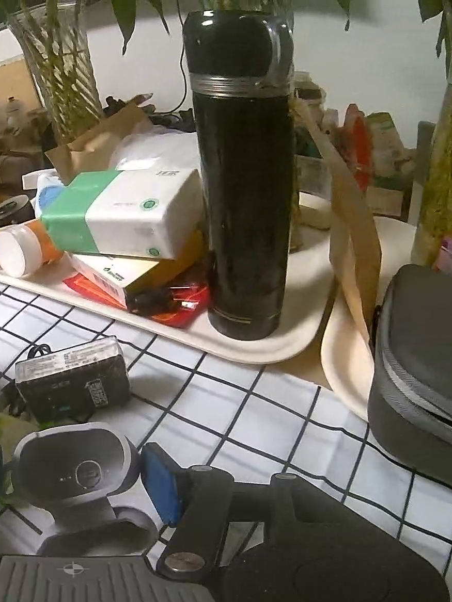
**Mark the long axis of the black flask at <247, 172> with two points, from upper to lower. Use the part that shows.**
<225, 10> and <245, 340>

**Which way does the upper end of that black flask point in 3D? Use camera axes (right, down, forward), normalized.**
(0.01, -0.75, -0.66)

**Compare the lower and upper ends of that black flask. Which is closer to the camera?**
The upper end.

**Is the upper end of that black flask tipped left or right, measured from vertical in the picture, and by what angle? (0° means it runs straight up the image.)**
Left by 4°.

